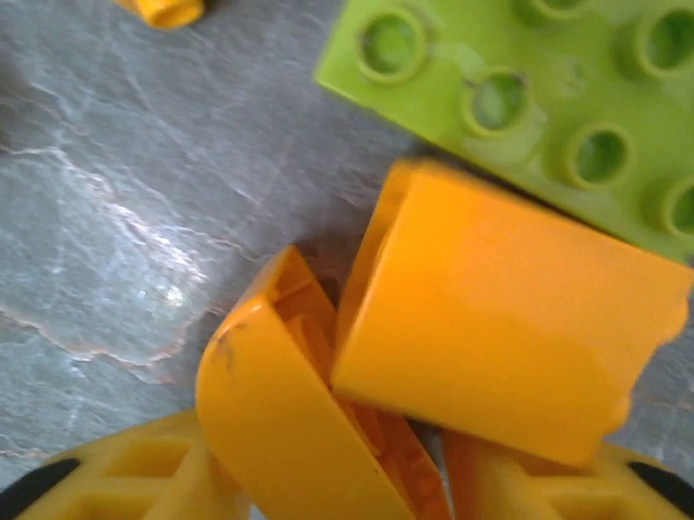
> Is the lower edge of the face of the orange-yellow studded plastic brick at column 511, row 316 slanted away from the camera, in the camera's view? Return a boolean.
true
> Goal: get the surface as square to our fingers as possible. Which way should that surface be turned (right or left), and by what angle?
turn it right by 1°
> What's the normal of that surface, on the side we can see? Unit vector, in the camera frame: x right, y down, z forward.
[-0.03, 0.23, -0.97]
